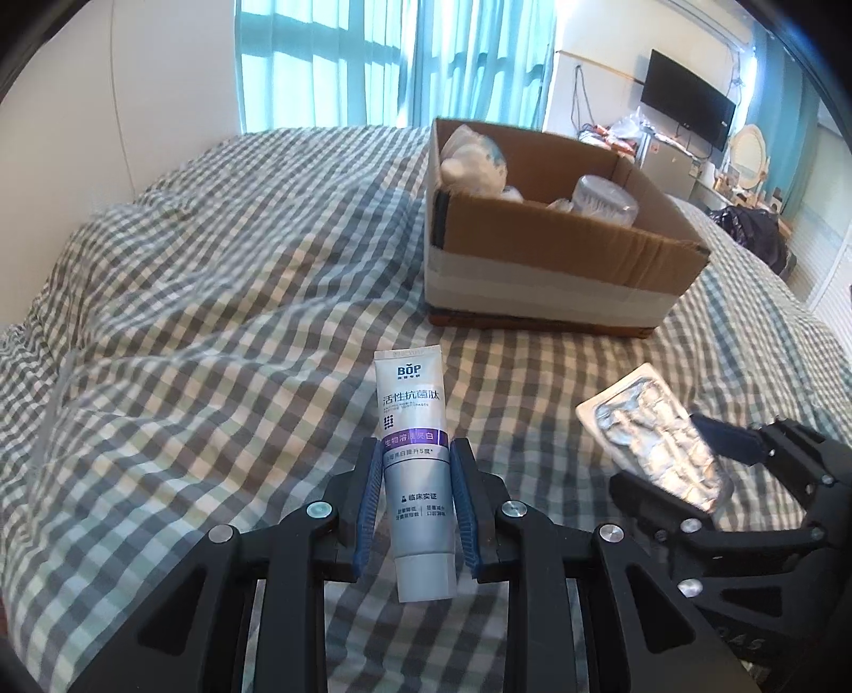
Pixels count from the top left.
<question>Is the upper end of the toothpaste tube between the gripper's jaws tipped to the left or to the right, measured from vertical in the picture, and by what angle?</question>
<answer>To the left by 4°</answer>
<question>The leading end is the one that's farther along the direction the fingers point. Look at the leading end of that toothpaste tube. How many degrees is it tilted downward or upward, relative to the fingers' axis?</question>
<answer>Upward by 44°</answer>
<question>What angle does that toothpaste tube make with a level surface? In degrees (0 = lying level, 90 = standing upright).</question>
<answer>5°</answer>
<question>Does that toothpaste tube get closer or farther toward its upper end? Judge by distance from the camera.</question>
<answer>Farther</answer>
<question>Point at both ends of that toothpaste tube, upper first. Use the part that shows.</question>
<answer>(409, 347) and (426, 601)</answer>
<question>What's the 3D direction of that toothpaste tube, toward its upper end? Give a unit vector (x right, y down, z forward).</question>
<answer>[-0.08, -0.83, 0.56]</answer>
